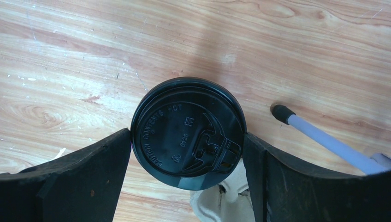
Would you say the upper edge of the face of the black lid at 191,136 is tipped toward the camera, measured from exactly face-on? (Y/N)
Y
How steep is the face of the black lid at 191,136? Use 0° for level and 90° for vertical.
4 degrees
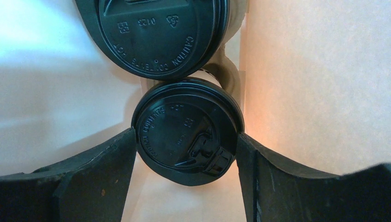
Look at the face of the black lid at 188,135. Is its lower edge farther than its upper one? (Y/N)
Y
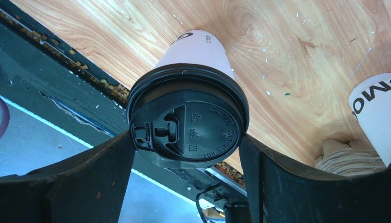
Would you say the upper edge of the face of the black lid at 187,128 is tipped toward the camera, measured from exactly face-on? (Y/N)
Y
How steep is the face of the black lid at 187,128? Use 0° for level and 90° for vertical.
5 degrees
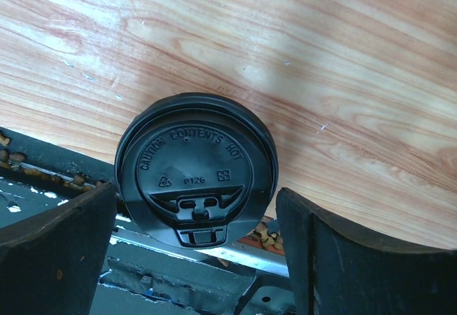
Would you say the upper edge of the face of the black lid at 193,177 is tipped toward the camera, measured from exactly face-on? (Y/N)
Y
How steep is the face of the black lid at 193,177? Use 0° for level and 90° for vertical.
2 degrees
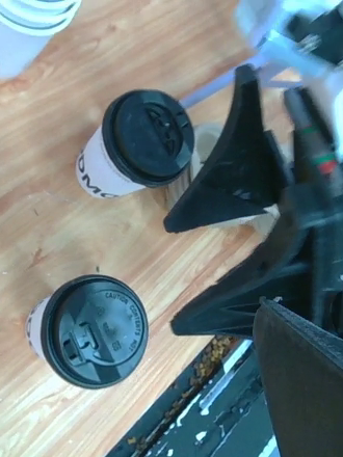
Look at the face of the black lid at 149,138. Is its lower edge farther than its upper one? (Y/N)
N
